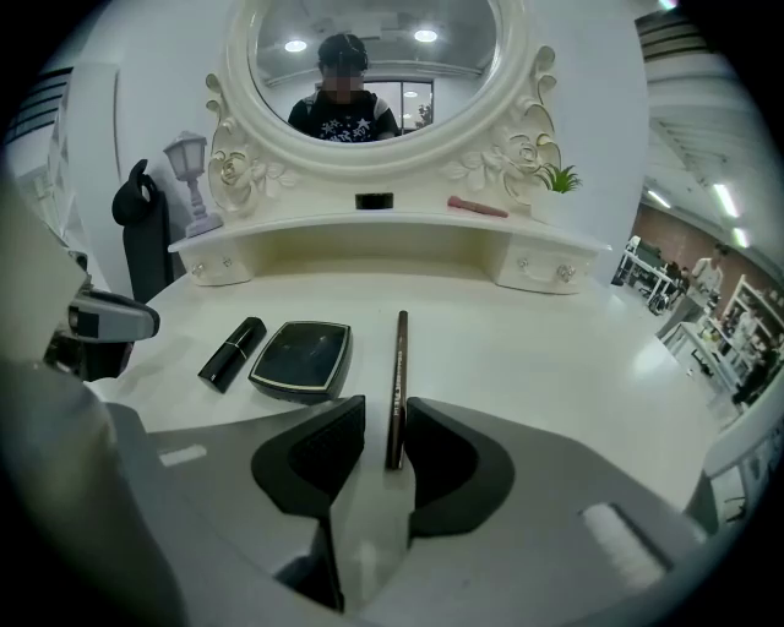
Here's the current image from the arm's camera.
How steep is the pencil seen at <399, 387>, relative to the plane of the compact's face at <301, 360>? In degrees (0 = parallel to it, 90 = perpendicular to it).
1 degree

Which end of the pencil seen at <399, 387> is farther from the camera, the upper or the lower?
upper

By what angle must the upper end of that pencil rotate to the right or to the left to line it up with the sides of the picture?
turn it left by 4 degrees

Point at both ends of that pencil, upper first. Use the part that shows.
<403, 311> and <393, 470>

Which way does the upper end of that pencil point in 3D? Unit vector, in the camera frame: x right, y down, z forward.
[0.08, -0.64, 0.77]

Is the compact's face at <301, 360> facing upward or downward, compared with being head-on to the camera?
up

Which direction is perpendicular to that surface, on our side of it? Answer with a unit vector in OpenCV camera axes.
[0.00, -0.78, -0.63]

